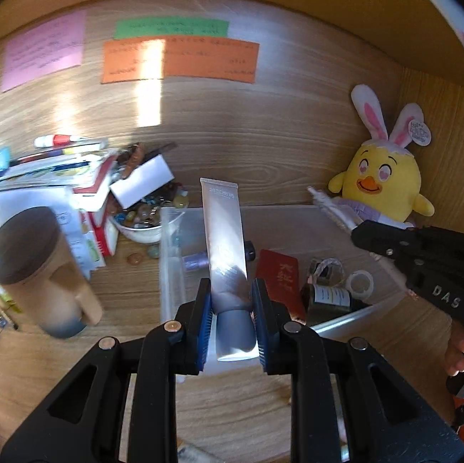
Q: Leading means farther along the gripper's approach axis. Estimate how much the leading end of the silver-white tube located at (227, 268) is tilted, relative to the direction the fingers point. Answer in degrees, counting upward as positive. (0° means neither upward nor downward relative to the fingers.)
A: 39
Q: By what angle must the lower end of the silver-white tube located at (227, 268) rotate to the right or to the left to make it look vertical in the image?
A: turn it 6 deg to the left
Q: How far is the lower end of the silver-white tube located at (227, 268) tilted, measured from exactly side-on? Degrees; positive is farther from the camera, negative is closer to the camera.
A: -32
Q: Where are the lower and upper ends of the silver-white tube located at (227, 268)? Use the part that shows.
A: (237, 360) and (219, 175)
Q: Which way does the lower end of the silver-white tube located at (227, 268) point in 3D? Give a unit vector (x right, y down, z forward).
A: x=0.10, y=0.81, z=-0.58
